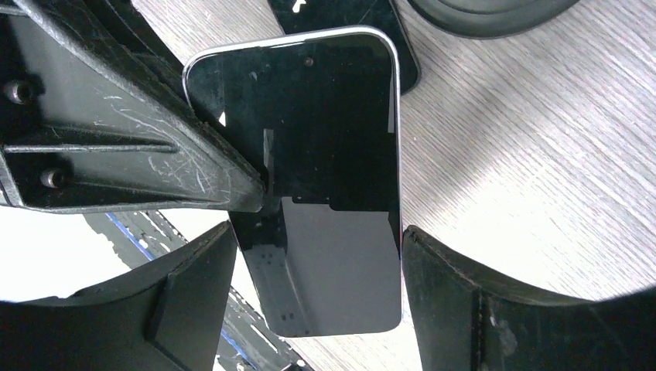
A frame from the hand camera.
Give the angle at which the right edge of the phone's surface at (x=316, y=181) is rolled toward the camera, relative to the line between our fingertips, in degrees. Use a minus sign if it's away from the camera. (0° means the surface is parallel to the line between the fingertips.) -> 3
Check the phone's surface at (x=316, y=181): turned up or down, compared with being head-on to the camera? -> Down.
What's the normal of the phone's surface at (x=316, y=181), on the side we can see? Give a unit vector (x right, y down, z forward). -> x=-0.04, y=0.50, z=-0.87
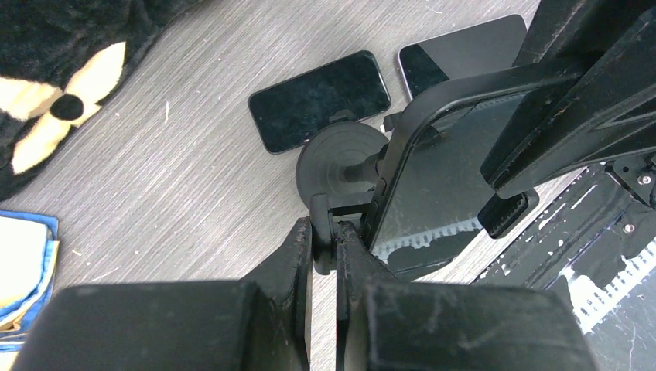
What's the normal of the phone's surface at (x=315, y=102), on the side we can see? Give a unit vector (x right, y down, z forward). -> x=0.02, y=0.00, z=-1.00
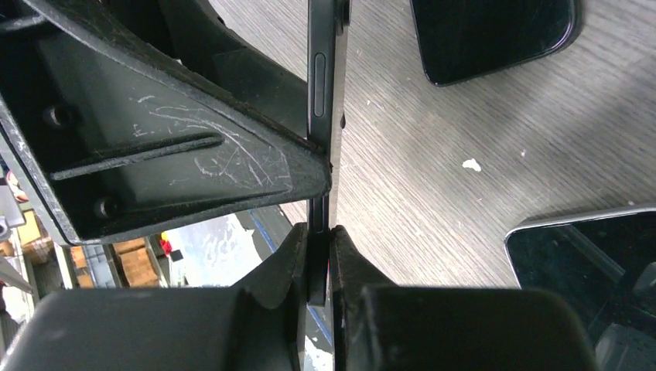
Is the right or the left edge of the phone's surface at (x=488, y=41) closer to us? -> Right.
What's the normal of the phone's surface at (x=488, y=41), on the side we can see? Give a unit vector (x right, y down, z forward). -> x=-0.77, y=0.26, z=-0.59
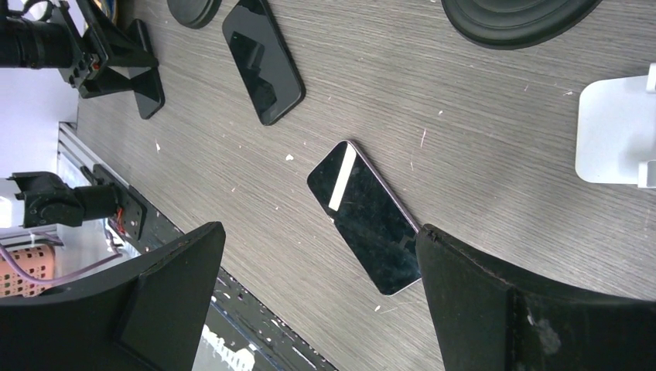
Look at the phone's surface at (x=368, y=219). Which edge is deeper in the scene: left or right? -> Left.
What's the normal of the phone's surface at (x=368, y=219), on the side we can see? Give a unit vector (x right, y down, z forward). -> x=-0.55, y=0.09, z=-0.83
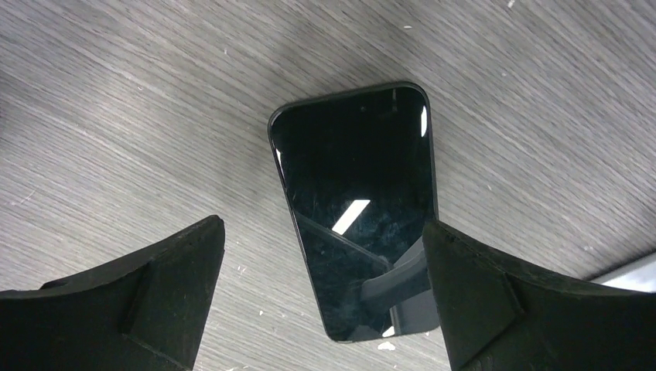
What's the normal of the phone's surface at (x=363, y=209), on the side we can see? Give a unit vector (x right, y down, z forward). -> x=0.01, y=0.39, z=-0.92
